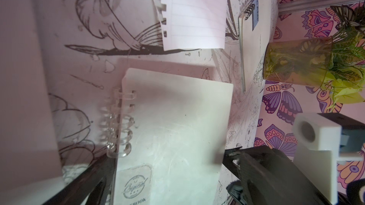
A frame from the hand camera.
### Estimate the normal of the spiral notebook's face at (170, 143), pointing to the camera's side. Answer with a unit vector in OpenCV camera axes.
(0.61, 0.22, -0.76)

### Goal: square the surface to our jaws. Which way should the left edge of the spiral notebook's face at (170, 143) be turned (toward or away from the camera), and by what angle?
Turn it 35° away from the camera

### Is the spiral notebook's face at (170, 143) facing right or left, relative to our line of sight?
Right

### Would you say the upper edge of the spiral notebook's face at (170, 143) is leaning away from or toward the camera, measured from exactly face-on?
Toward

